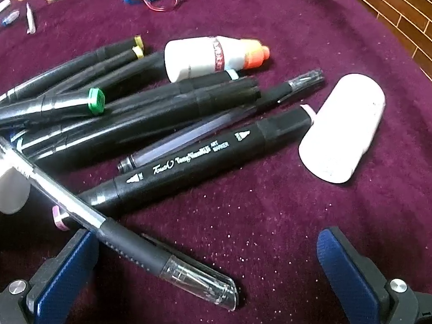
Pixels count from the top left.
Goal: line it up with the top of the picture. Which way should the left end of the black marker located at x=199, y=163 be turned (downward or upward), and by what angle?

turn it 23° upward

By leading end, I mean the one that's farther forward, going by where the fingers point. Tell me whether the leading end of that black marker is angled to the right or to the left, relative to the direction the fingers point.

to the right

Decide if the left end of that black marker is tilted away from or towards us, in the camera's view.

towards us

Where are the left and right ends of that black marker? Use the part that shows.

x=84, y=211 and x=315, y=114

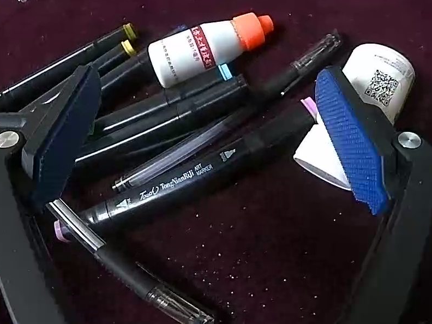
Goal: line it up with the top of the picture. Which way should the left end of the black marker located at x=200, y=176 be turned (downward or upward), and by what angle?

turn it 26° upward

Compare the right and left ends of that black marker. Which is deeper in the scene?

the left end

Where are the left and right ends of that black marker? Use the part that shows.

x=83, y=223 and x=311, y=113

